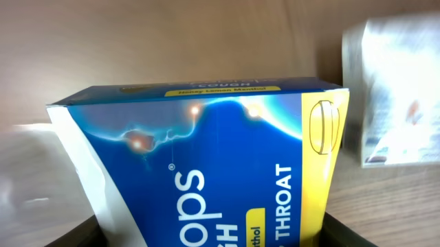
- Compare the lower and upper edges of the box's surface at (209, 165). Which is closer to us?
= Upper.
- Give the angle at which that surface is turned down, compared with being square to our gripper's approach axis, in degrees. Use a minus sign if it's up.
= -10
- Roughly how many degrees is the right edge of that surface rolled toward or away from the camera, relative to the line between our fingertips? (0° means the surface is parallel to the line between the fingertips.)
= Away by 1 degree.
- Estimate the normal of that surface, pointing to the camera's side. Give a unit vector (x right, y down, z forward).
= (0.01, 0.25, -0.97)
